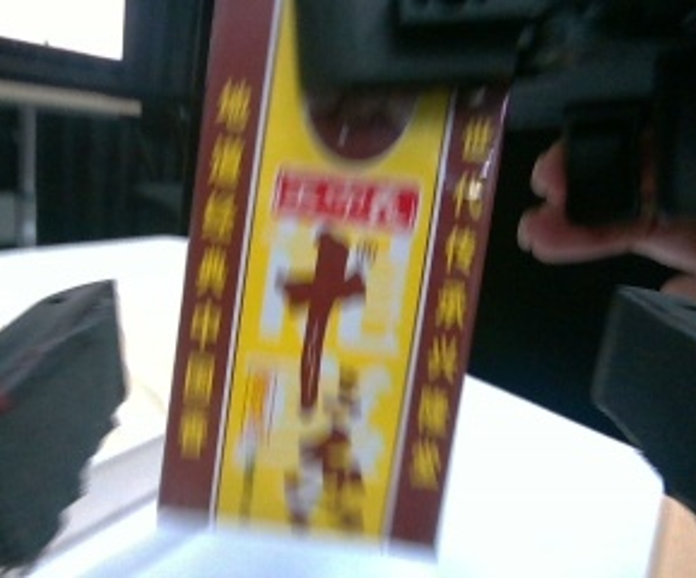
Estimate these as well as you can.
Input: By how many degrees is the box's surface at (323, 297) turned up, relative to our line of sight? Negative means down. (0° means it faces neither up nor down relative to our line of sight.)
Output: -5
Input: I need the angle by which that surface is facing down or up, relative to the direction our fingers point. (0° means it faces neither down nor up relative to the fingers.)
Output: 14 degrees up
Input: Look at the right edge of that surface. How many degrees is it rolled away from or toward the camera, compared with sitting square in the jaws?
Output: 3 degrees toward
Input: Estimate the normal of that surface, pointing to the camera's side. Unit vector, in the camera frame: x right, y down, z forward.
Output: [0.01, 0.06, -1.00]
